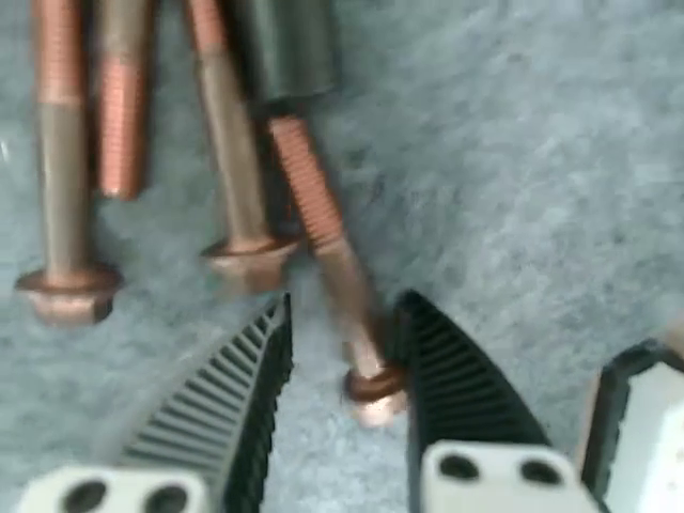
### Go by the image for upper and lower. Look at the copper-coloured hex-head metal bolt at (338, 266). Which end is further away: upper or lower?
Lower

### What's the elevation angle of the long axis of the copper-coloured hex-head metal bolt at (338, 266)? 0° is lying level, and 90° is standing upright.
2°

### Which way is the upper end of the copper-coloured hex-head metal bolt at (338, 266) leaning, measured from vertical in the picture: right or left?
Left

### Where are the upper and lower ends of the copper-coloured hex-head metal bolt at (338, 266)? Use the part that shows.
(285, 114) and (392, 420)

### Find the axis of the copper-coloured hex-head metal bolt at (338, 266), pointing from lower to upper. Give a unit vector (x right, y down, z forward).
x=-0.31, y=-0.90, z=-0.30

